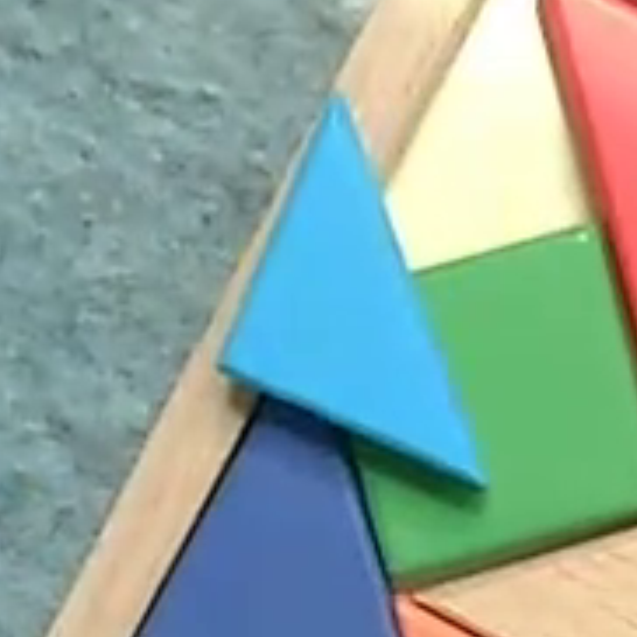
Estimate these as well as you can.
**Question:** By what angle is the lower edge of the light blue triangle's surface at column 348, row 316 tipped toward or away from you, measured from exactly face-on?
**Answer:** 2 degrees toward me

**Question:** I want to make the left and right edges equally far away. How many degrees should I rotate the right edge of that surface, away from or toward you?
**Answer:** Turn it 5 degrees away from me

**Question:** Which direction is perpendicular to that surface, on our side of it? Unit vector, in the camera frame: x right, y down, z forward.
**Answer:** (-0.11, -0.03, -0.99)

